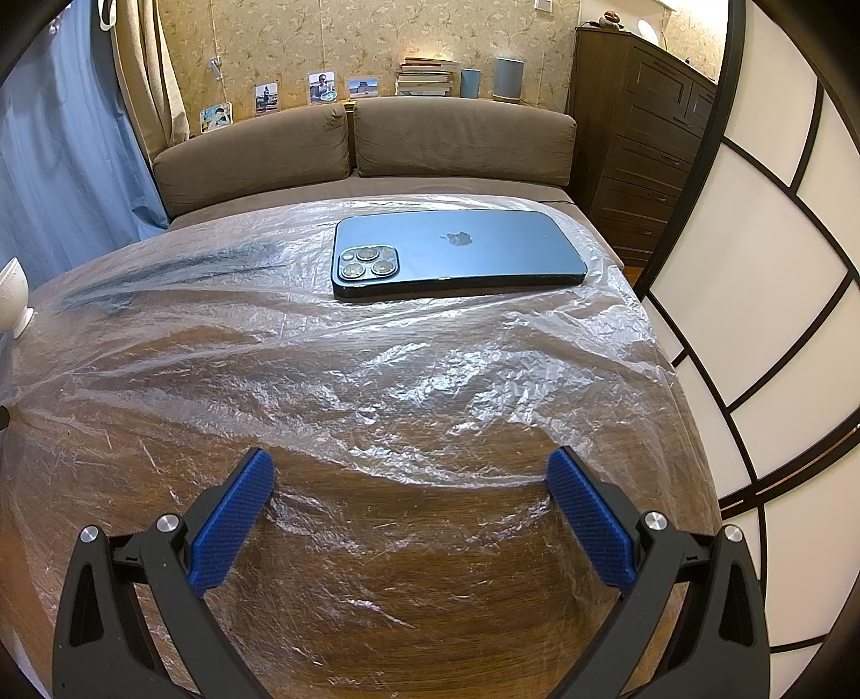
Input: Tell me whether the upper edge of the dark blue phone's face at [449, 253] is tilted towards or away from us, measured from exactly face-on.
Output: Away from us.
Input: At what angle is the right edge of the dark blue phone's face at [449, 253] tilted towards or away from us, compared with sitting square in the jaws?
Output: 0 deg.
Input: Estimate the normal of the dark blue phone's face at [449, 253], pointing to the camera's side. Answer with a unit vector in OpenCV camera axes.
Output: x=0.04, y=-0.61, z=-0.79
